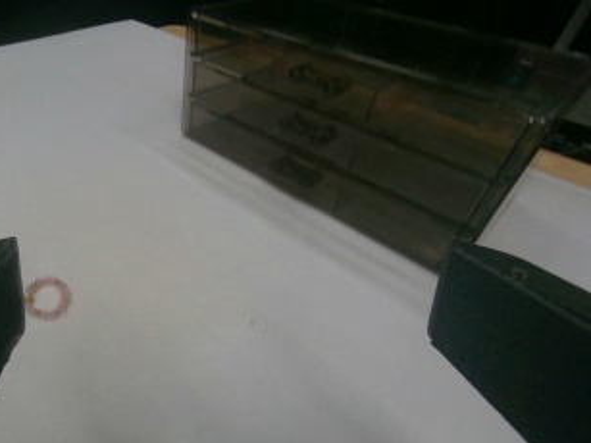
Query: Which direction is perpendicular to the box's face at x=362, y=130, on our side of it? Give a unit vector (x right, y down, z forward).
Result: (-0.56, 0.39, -0.73)
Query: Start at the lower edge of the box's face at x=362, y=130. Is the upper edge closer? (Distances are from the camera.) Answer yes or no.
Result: Yes.
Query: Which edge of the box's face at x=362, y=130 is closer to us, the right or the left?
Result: Right.
